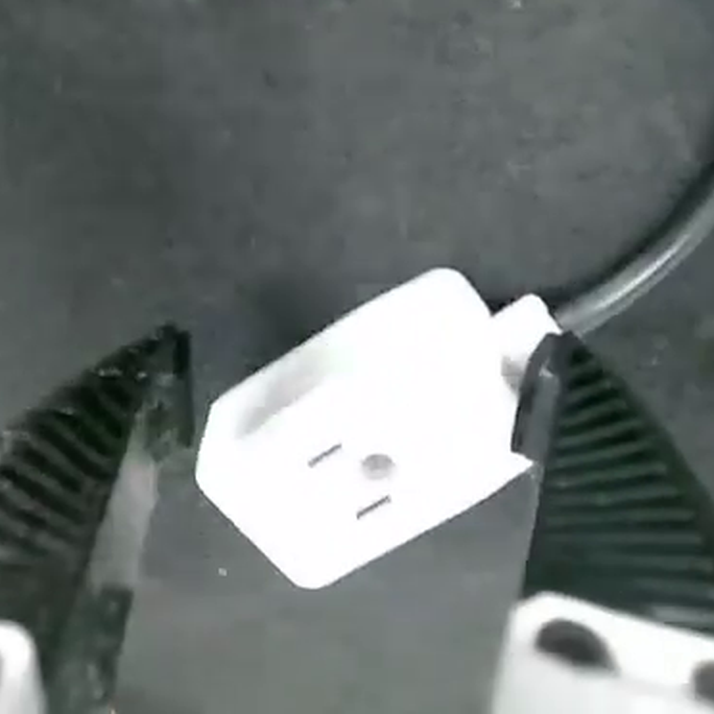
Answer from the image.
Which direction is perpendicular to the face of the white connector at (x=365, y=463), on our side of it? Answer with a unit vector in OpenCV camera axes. [0.07, 0.64, -0.76]
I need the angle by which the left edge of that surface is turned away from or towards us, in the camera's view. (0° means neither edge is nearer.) towards by 6 degrees
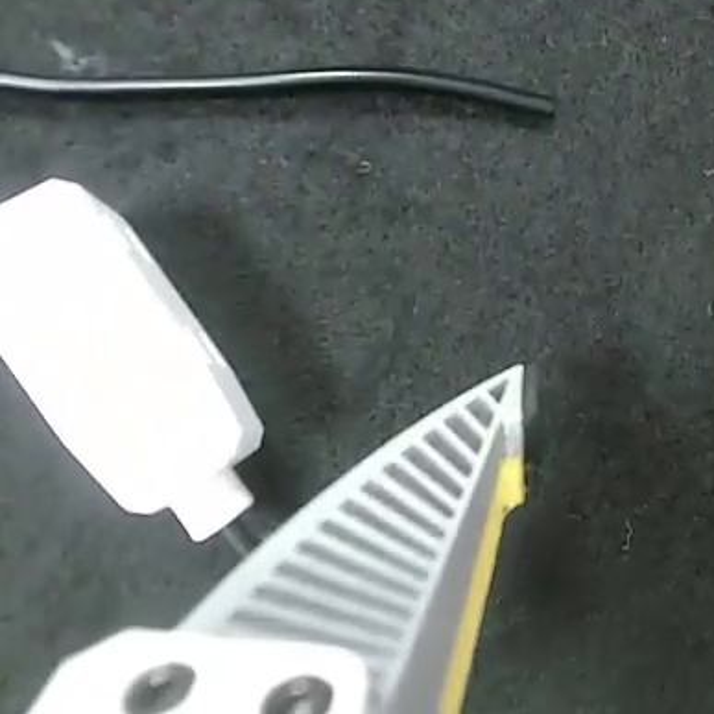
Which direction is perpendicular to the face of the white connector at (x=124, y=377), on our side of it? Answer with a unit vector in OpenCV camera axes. [0.06, -0.07, -1.00]
